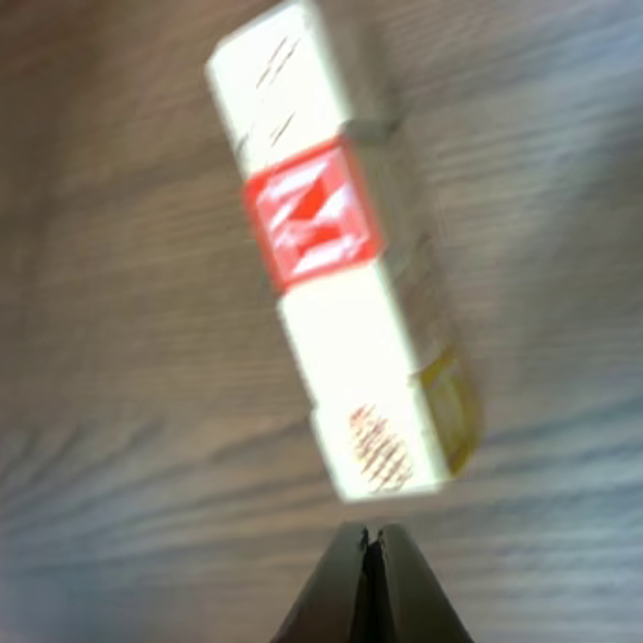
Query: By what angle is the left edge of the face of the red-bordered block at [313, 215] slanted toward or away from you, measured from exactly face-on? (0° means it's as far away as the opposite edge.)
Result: 31° away
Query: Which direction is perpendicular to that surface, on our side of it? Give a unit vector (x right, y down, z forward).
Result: [-0.50, 0.26, -0.83]
